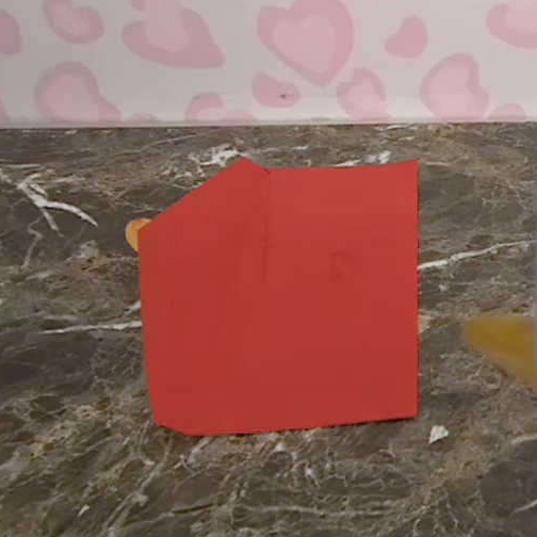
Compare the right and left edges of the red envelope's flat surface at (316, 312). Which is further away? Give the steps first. Normal (right, down, forward): (-0.15, -0.73, -0.67)
Result: the left edge
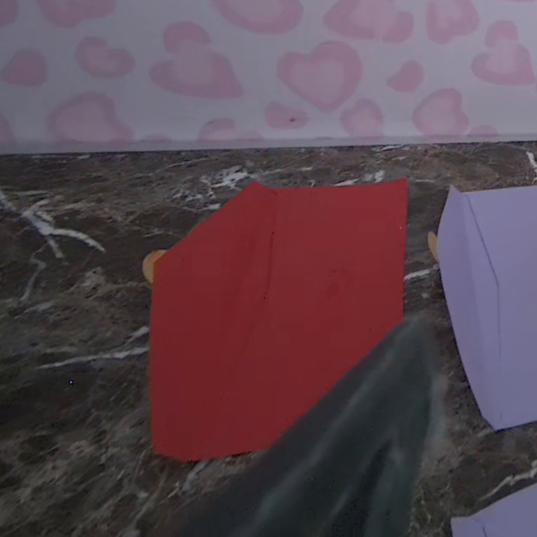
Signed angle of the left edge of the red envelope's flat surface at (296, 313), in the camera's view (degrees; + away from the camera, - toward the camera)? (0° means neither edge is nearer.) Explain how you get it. Normal (right, down, forward): (-0.10, -0.71, -0.70)
Result: 7
